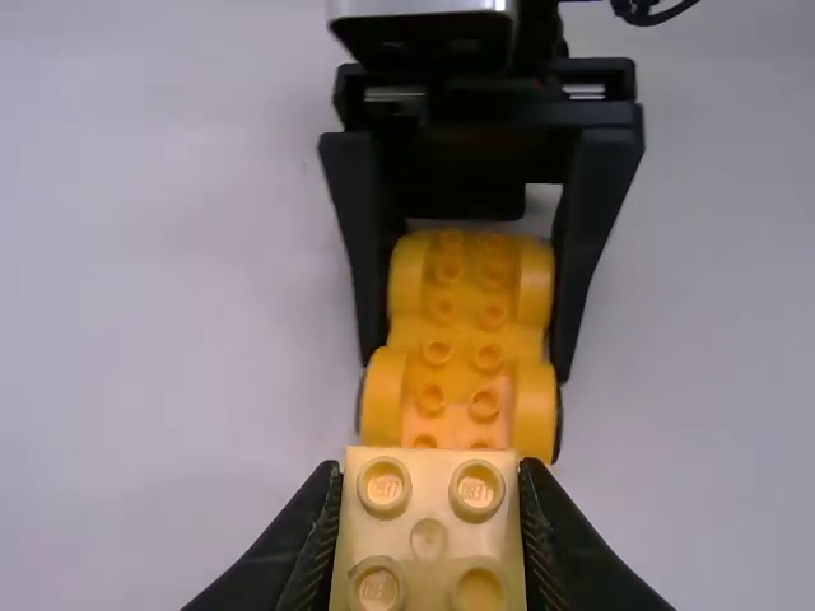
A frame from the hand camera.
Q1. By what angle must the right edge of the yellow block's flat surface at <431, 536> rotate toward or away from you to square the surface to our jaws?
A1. turn it 1 deg away from me

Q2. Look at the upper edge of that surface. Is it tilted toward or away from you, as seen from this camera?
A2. away from me

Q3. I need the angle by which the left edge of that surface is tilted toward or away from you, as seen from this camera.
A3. 0 deg

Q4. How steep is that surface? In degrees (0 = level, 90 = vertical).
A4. 4 deg

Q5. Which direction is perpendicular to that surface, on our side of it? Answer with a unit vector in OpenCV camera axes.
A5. [-0.04, -0.55, -0.83]

